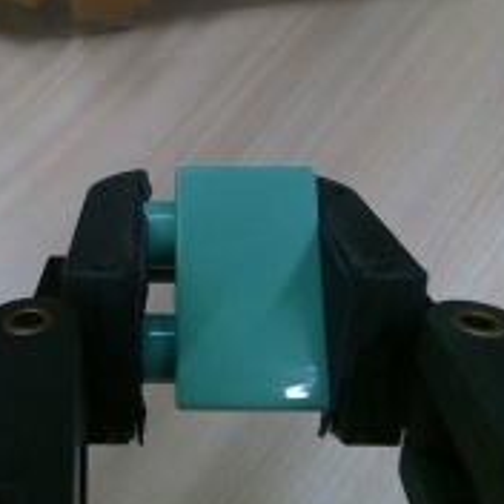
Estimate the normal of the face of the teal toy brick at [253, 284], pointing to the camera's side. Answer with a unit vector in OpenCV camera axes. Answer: x=0.07, y=-0.34, z=-0.94
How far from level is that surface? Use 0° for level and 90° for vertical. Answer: 3°
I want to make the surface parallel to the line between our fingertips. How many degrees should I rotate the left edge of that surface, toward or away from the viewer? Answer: Turn it toward the viewer by 3°
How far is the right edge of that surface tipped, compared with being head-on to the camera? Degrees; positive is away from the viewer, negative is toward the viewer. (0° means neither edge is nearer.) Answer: 4
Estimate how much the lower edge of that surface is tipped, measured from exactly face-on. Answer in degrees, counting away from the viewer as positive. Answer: -17
